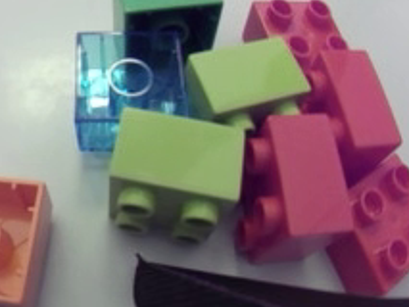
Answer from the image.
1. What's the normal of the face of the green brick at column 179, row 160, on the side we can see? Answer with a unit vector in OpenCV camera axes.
[0.21, -0.44, -0.88]
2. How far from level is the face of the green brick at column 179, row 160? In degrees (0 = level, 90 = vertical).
1 degree
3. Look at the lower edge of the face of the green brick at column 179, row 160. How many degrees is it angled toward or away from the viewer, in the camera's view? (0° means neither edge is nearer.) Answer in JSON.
{"direction": "toward", "degrees": 25}
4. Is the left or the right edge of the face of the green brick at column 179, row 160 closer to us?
left
